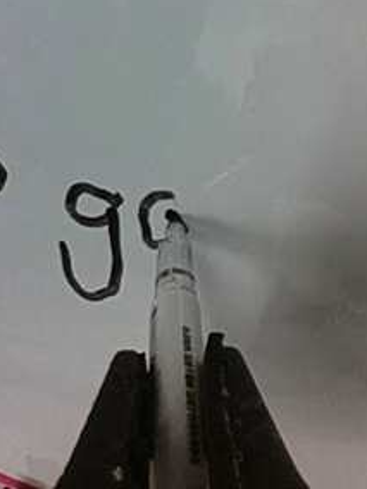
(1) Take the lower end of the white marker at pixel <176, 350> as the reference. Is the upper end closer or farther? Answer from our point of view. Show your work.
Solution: Ends: upper <172, 212>; lower <181, 488>
Axis, lower to upper (right, down, forward): (-0.03, -0.49, 0.87)
Result: farther
